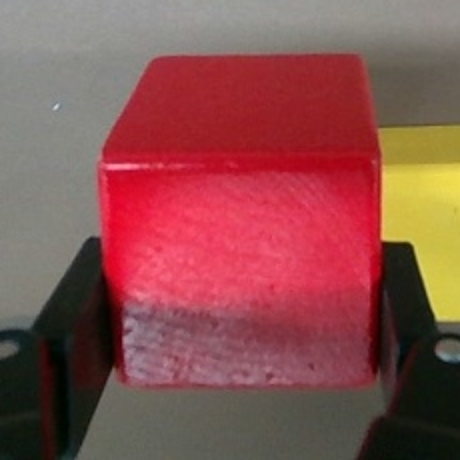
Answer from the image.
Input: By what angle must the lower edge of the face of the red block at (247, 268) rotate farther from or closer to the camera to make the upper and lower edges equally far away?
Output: turn it closer to the camera by 31°
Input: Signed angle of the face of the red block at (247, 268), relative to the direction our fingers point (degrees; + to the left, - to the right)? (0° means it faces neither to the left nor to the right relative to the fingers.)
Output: 1
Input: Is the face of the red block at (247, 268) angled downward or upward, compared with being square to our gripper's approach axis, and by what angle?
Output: downward by 6°
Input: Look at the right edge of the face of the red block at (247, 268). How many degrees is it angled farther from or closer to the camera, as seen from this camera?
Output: closer to the camera by 5°
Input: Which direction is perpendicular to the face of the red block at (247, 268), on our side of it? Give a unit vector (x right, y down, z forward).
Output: (-0.10, 0.48, -0.87)
